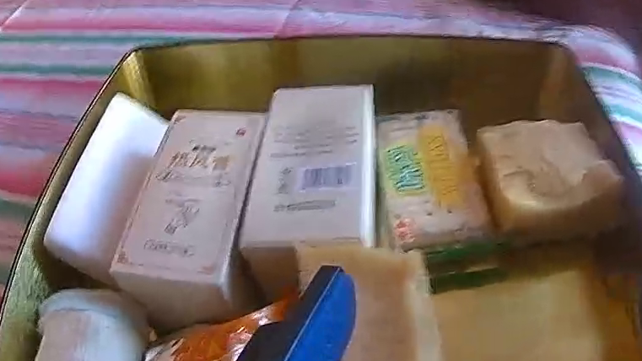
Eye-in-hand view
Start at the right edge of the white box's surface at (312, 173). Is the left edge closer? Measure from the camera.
Nope.

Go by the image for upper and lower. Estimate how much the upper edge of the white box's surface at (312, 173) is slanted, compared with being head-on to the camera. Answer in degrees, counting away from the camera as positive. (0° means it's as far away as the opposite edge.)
45

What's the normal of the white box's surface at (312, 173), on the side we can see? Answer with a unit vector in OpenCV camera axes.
[-0.17, -0.68, -0.71]

